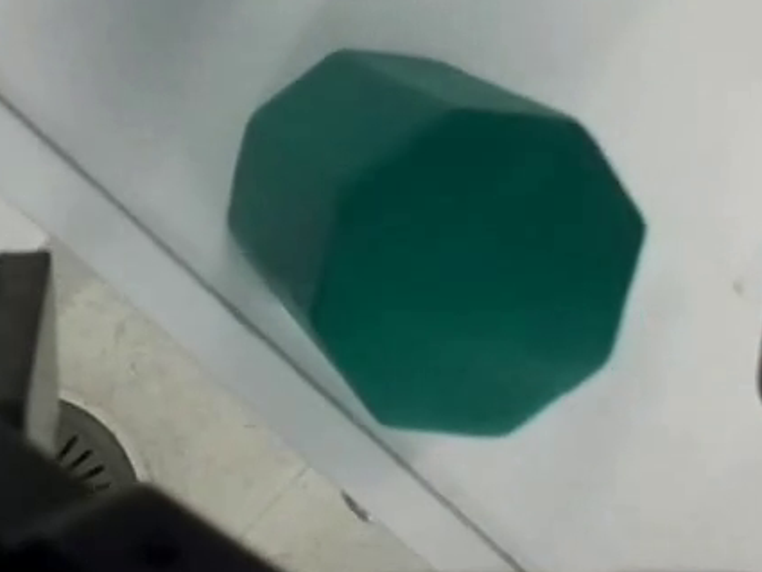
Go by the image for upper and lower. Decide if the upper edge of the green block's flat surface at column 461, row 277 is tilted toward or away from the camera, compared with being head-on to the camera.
Toward.
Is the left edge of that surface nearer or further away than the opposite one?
Nearer.
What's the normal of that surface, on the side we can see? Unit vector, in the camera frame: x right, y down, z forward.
[0.33, 0.33, -0.88]
